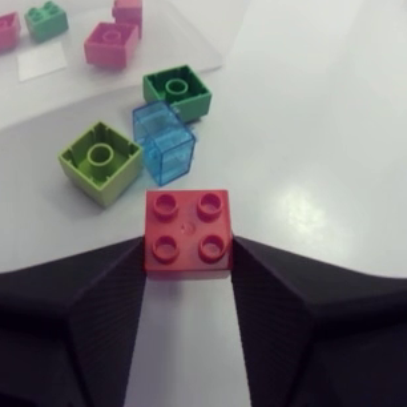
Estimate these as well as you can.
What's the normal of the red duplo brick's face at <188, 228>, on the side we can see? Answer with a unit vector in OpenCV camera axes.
x=0.08, y=-0.42, z=-0.90
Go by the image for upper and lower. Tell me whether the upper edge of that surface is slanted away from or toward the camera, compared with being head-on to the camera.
Away
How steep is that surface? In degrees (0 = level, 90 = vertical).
4°
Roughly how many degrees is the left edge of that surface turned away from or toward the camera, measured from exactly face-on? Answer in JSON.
{"direction": "toward", "degrees": 2}
